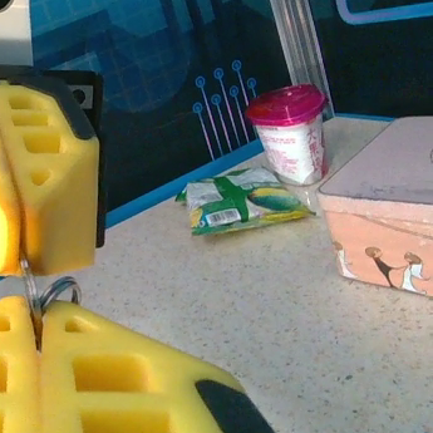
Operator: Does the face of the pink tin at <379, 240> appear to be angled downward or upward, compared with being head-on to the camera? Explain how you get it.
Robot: Normal (right, down, forward): x=-0.58, y=0.51, z=-0.64
Result: Down
